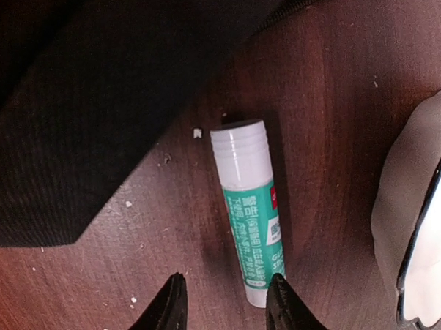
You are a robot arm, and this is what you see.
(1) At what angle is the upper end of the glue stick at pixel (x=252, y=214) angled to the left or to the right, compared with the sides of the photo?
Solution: 9° to the left
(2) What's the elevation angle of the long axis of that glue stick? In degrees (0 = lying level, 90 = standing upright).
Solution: 2°
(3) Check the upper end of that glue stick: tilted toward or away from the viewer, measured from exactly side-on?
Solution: toward the viewer
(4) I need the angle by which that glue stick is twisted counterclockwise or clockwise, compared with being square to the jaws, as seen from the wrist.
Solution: 9° counterclockwise
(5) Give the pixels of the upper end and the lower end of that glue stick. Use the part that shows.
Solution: (x=237, y=121) and (x=265, y=307)
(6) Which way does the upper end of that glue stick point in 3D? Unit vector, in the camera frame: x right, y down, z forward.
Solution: x=-0.18, y=-0.94, z=-0.28
